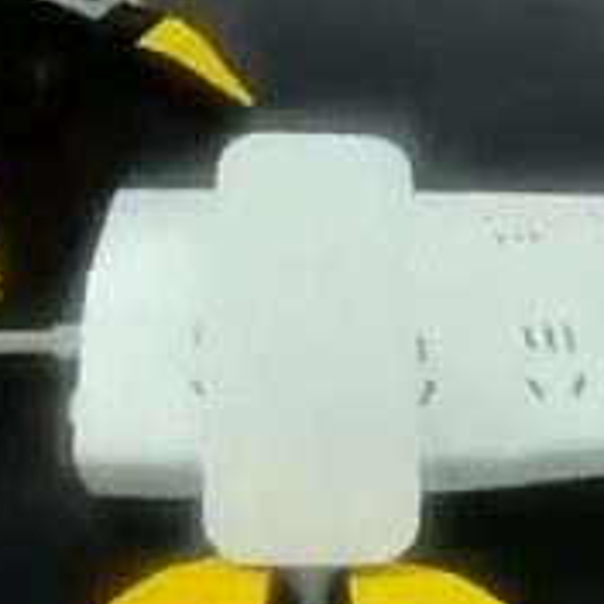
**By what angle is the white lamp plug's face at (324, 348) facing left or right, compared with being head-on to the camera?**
0°

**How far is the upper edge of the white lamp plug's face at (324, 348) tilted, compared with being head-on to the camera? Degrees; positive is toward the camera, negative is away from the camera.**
-6

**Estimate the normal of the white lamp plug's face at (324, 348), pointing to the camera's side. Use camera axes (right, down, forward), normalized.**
(-0.04, -0.17, -0.98)

